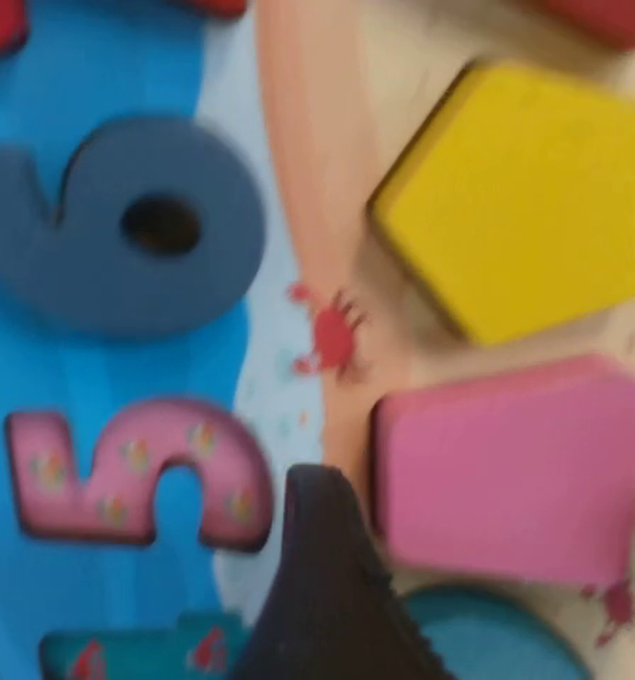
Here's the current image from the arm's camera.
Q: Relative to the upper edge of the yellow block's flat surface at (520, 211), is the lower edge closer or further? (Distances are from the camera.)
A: Further
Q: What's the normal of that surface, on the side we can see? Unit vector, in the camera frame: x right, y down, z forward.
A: (0.07, 0.32, -0.94)
